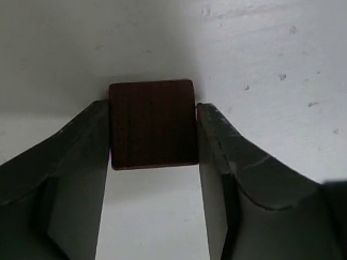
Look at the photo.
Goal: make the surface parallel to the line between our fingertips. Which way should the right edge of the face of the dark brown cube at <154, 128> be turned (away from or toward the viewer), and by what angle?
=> Turn it 1° toward the viewer.
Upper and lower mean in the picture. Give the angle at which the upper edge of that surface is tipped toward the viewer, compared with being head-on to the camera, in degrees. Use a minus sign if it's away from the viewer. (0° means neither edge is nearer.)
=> 9
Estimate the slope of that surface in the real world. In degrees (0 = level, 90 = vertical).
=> 34°.
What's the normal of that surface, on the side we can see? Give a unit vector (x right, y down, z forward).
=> x=0.03, y=0.16, z=-0.99
